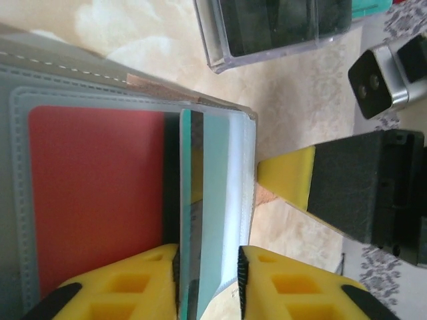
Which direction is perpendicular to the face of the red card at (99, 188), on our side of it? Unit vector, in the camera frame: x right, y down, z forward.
(0.81, 0.08, -0.59)
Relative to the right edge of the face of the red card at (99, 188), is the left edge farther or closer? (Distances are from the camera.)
Closer.
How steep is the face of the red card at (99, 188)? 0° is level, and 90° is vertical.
1°.
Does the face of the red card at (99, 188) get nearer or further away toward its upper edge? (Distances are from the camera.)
Nearer.
